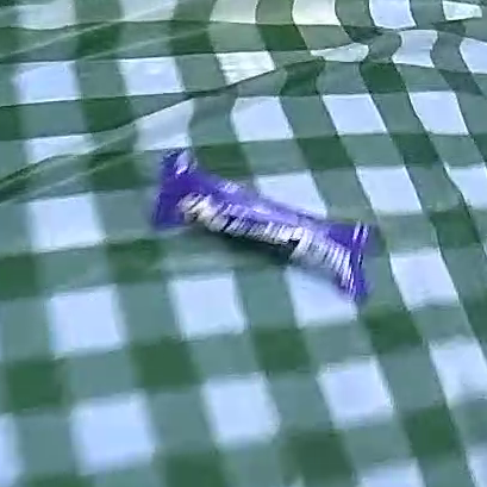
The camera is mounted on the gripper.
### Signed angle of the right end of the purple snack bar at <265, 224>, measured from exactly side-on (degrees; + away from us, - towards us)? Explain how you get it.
Ends: right <376, 270>; left <153, 181>
Axis, left to right (right, down, forward): [0.91, 0.35, 0.20]
Result: 13

